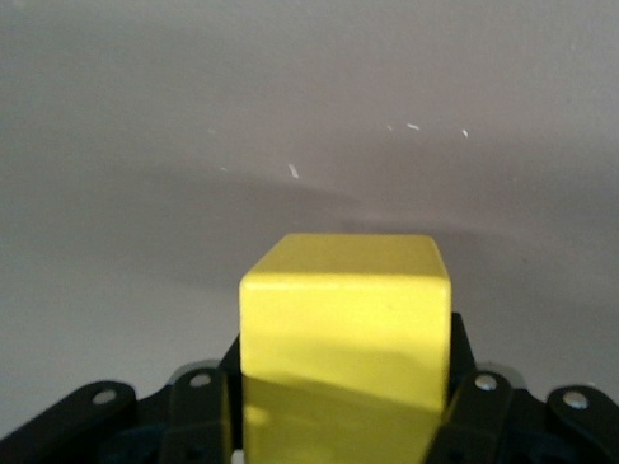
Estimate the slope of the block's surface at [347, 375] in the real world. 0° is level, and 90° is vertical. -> 12 deg
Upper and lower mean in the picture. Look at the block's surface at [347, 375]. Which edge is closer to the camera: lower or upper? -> upper
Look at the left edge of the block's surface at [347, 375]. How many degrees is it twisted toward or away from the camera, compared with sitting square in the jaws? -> toward by 1 deg
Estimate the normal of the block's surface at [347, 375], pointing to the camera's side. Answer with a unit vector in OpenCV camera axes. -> (-0.13, 0.19, -0.97)
